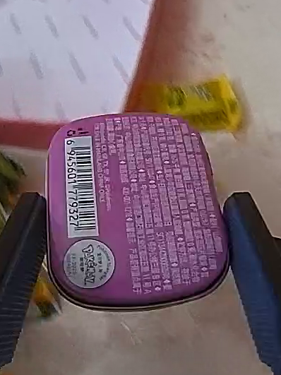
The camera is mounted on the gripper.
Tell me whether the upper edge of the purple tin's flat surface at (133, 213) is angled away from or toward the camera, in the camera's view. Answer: away
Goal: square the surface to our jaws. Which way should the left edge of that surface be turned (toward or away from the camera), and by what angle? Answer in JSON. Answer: {"turn": "none", "degrees": 0}
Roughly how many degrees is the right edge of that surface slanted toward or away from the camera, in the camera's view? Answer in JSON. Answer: {"direction": "none", "degrees": 0}
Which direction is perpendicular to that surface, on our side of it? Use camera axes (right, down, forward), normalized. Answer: x=0.01, y=-0.44, z=-0.90
